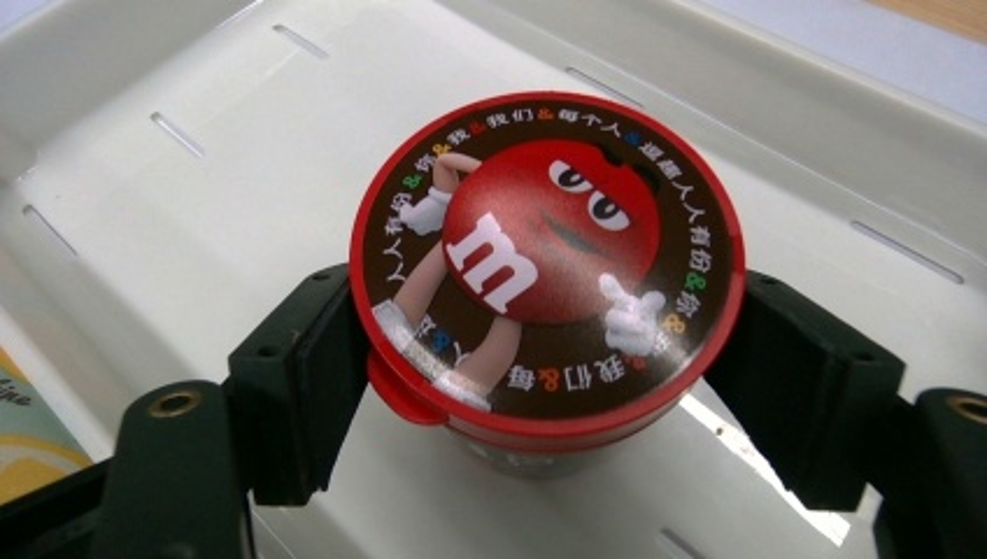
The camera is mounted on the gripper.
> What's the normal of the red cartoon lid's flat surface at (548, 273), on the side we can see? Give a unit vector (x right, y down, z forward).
[-0.05, -0.41, -0.91]
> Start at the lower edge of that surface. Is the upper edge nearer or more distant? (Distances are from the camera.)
more distant
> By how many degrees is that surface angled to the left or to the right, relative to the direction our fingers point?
left by 4 deg
